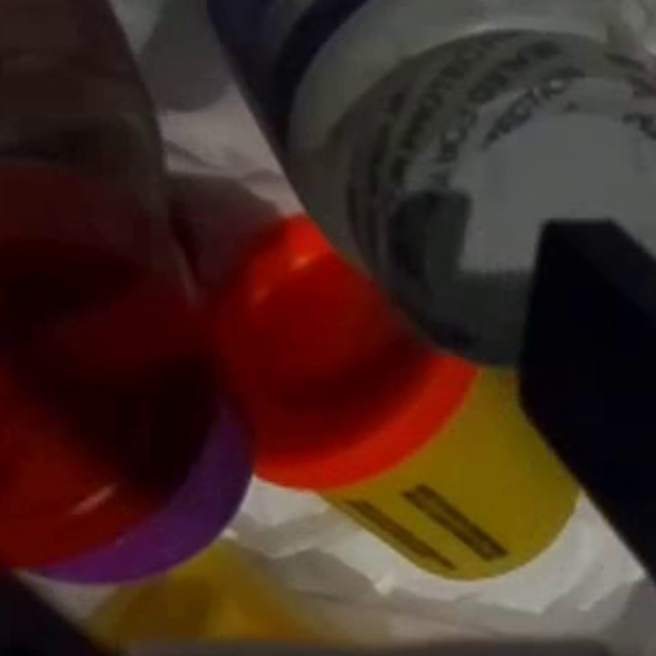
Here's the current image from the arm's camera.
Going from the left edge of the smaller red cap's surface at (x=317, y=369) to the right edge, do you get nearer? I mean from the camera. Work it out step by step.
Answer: Normal (right, down, forward): x=-0.39, y=-0.32, z=-0.86
Result: yes
